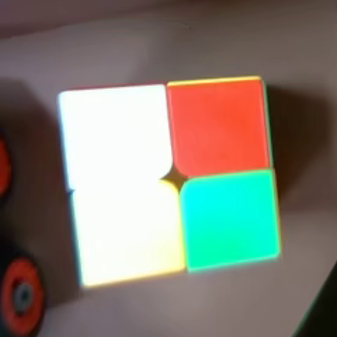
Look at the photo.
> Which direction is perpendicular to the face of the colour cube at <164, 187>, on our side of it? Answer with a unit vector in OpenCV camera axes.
(-0.18, 0.09, -0.98)
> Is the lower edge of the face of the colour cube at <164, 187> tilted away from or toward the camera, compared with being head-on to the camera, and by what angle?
Away by 8 degrees
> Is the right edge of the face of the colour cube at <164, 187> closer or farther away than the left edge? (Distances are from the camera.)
Closer
